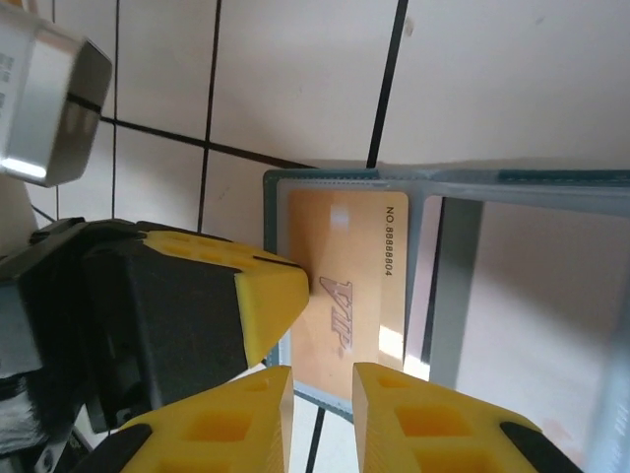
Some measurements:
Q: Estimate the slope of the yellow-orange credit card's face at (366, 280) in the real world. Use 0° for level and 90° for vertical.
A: 2°.
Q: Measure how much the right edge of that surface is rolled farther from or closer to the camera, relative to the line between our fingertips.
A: Closer by 35°.
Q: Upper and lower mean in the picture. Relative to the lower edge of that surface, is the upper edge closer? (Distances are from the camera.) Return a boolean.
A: True
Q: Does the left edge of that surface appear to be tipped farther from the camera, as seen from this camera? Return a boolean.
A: True
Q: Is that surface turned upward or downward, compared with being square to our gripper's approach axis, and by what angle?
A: Up by 21°.
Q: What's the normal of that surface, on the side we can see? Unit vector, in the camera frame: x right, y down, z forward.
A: x=-0.59, y=0.08, z=-0.80
